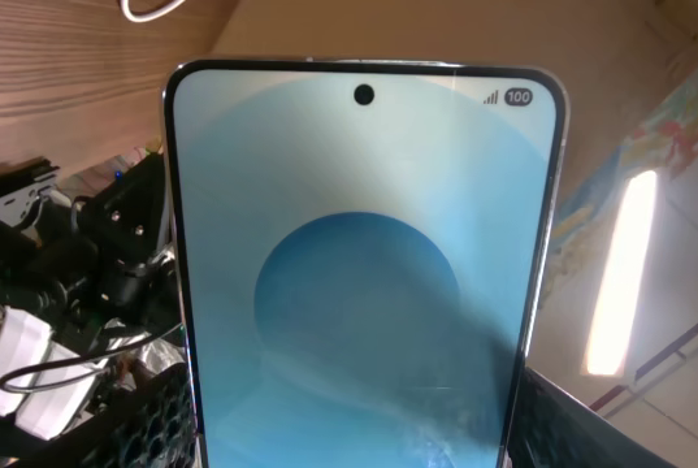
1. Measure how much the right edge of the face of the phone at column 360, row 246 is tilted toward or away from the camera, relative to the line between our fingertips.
0°
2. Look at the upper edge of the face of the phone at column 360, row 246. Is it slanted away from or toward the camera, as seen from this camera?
toward the camera
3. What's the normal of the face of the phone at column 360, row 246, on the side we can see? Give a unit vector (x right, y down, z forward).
x=-0.02, y=0.31, z=-0.95
